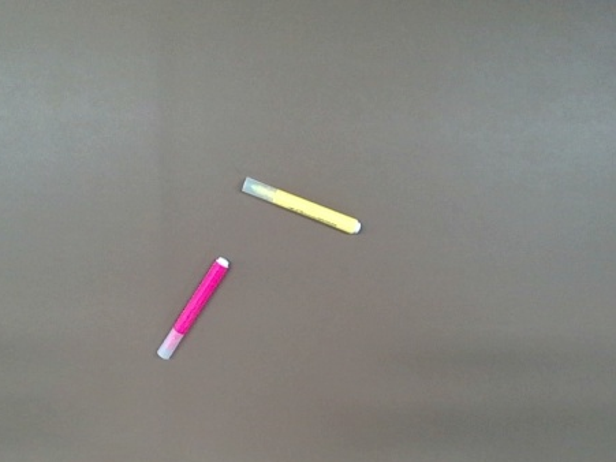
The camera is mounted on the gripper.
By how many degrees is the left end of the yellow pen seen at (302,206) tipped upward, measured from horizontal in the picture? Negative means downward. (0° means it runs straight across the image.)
22
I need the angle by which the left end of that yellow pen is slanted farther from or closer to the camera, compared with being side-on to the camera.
2° closer to the camera.
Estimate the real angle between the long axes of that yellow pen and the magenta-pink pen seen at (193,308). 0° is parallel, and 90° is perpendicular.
78°.
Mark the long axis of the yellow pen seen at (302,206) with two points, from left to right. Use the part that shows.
(243,183) and (360,229)
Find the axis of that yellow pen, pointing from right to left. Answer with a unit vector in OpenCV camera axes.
[-0.93, -0.37, -0.06]
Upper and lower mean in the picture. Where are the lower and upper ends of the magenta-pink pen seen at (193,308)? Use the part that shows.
(161,357) and (225,258)
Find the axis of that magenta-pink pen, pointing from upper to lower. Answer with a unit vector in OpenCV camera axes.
[-0.56, 0.83, 0.03]
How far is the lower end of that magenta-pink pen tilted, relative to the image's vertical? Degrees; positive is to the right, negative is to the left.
-33
